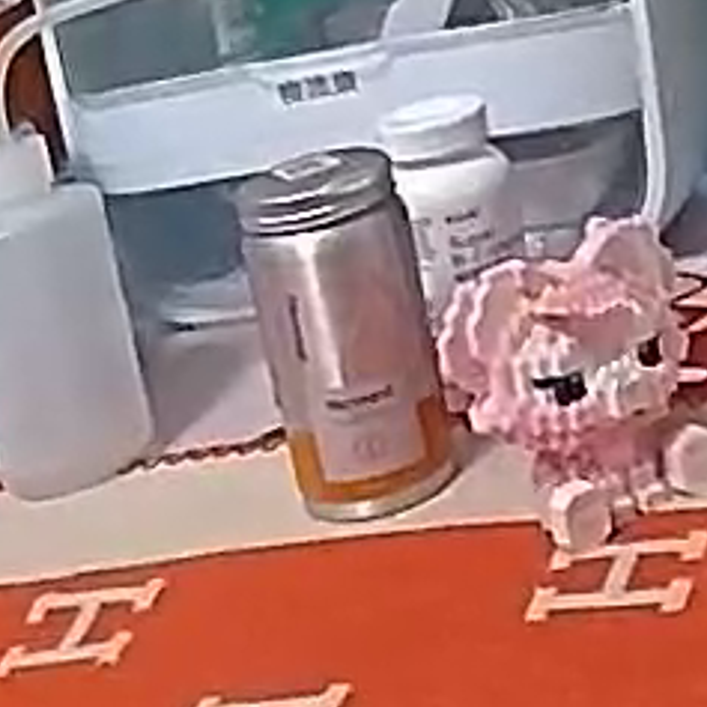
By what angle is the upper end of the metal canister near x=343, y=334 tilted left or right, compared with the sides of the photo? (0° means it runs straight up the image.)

11 deg left

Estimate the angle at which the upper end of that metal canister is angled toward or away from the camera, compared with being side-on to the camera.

15 deg toward

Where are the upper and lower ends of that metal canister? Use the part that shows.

x=309, y=155 and x=381, y=513

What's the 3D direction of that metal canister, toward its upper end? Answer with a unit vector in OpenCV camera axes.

(-0.21, -0.94, -0.27)

